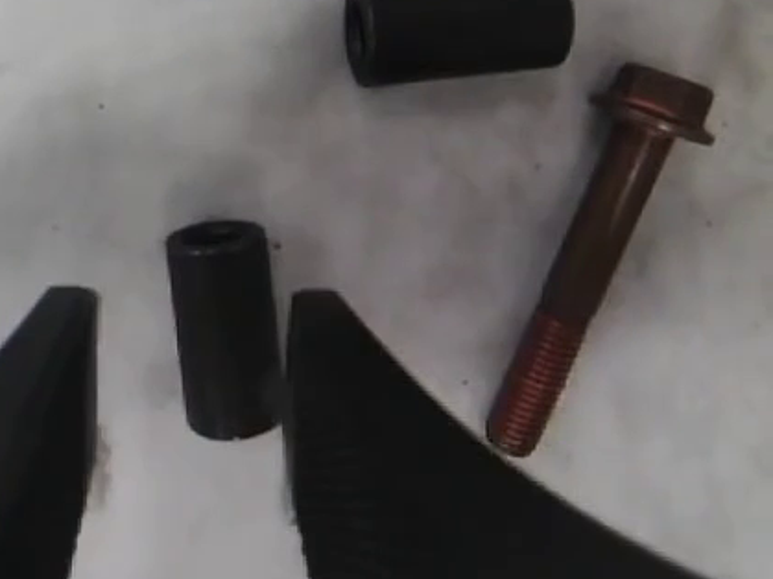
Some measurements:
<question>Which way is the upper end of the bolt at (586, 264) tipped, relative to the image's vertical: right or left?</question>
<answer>right</answer>
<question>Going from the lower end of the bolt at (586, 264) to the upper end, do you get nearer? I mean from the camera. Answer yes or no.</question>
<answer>yes</answer>
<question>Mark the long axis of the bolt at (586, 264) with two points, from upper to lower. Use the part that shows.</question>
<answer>(668, 74) and (505, 453)</answer>
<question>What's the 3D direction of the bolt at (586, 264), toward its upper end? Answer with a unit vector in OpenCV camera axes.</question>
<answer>(0.36, -0.89, -0.27)</answer>
